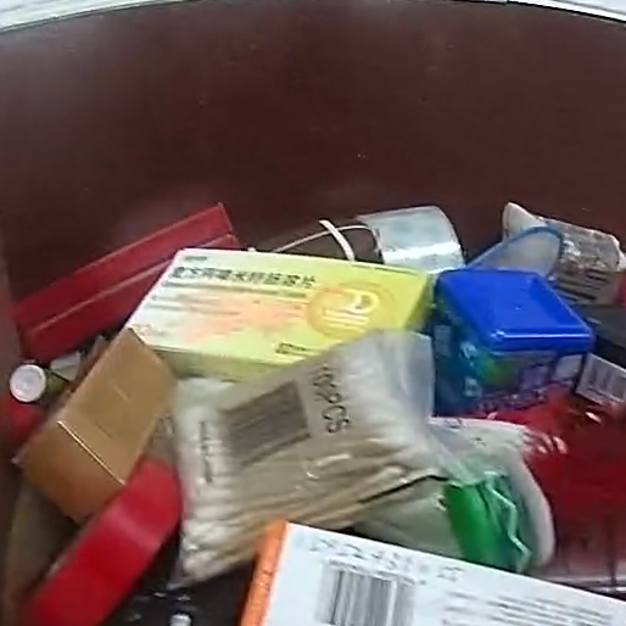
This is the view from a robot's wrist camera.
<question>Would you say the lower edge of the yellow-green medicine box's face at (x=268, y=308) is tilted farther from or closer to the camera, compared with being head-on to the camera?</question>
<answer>Closer</answer>
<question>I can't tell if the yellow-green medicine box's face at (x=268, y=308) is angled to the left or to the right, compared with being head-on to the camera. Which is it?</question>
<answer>Left</answer>
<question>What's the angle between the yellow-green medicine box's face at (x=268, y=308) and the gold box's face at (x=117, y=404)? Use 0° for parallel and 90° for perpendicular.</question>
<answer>62°</answer>
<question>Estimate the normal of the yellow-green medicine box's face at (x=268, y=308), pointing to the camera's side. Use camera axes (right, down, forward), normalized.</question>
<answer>x=-0.15, y=-0.74, z=-0.65</answer>
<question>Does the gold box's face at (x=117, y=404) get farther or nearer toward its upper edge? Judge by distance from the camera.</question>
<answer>Farther</answer>
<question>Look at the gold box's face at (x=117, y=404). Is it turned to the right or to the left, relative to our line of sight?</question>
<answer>Right</answer>
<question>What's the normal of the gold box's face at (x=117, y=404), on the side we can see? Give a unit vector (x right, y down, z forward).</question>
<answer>x=0.78, y=-0.57, z=-0.25</answer>
